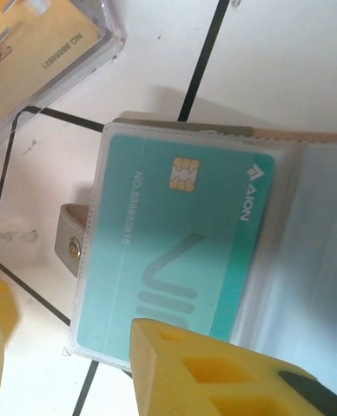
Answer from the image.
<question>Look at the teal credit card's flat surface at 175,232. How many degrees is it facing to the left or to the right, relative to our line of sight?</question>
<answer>3 degrees to the left</answer>
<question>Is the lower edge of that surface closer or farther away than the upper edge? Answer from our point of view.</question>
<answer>farther away</answer>
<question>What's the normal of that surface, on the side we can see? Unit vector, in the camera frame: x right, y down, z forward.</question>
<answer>x=-0.07, y=0.13, z=-0.99</answer>
